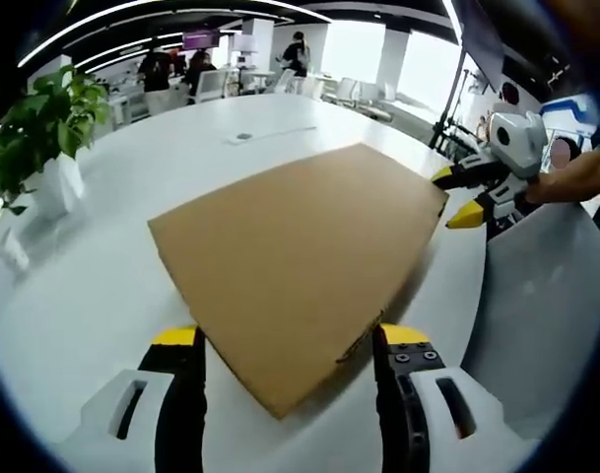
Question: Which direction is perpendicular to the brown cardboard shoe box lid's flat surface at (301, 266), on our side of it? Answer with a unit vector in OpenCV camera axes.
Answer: x=0.15, y=-0.66, z=-0.74

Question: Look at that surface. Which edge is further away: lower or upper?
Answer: upper

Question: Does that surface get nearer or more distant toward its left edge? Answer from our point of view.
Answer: nearer

